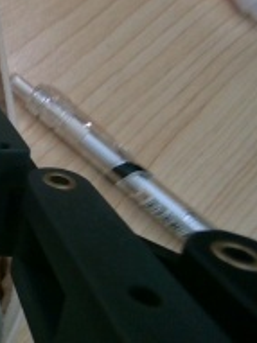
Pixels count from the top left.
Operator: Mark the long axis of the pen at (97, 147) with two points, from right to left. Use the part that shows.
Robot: (200, 237) and (13, 74)
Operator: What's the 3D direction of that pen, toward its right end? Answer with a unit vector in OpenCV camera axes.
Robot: x=0.70, y=0.70, z=0.12
